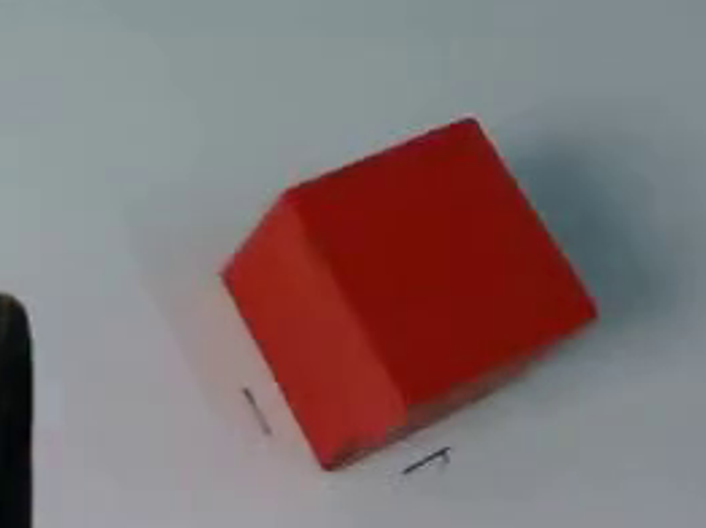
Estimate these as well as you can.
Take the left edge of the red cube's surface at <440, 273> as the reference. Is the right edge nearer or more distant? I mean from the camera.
more distant
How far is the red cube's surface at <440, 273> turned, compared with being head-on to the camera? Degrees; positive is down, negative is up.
-25
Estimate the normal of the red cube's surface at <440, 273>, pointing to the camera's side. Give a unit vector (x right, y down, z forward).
[0.35, -0.39, -0.85]
